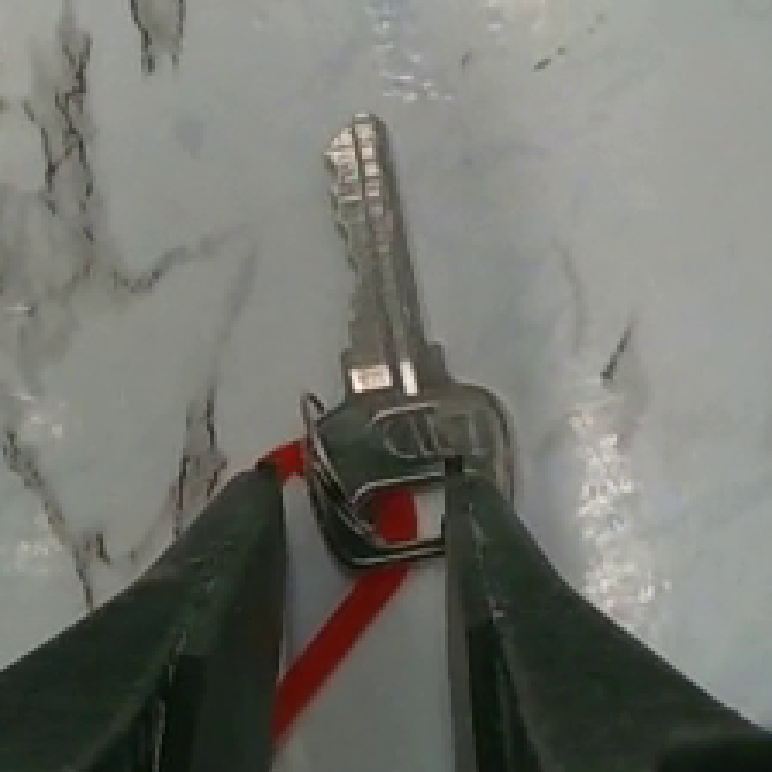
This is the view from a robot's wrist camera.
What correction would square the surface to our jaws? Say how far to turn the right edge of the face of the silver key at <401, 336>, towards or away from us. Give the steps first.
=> Normal (right, down, forward): x=-0.01, y=0.00, z=-1.00
Line between the fingertips: x=1.00, y=-0.01, z=-0.02
Result: Turn it 1 deg towards us
